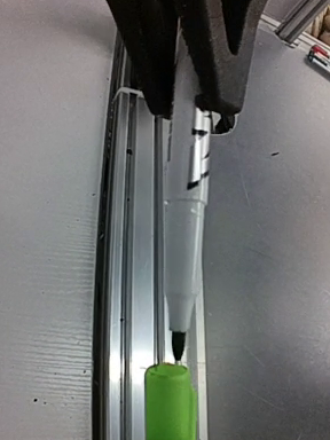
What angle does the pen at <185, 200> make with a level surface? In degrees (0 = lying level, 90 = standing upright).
21 degrees
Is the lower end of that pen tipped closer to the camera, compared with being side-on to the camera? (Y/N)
Y
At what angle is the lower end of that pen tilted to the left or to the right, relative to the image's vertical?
2 degrees left
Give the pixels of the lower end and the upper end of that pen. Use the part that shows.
<178, 361> and <191, 39>
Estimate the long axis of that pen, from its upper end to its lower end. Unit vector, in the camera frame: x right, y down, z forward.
x=-0.05, y=0.99, z=-0.10
